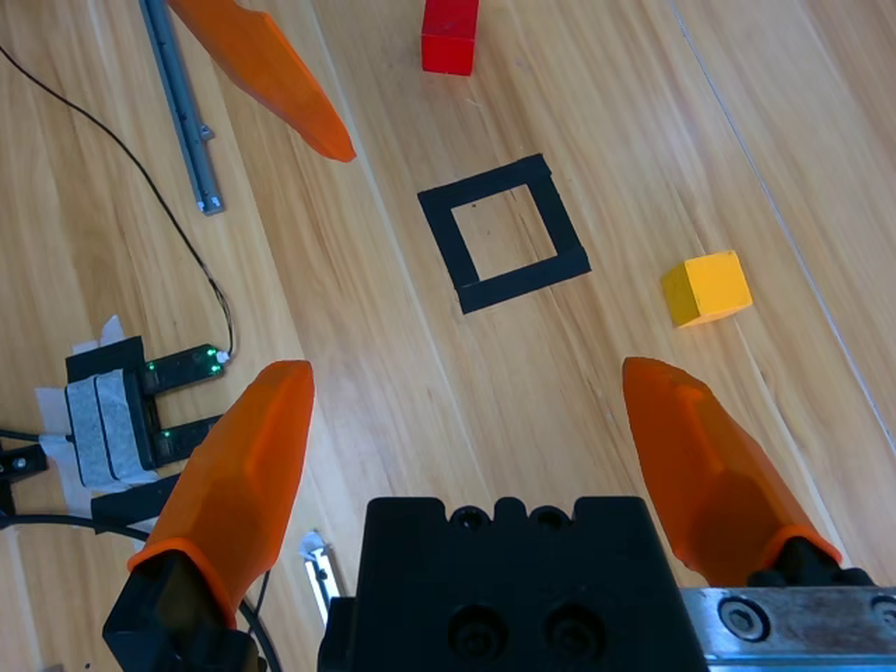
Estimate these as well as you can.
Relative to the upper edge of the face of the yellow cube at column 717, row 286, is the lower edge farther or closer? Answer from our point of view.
closer
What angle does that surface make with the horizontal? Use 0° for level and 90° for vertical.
0°
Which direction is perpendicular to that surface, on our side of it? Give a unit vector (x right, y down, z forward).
x=0.02, y=-0.20, z=-0.98
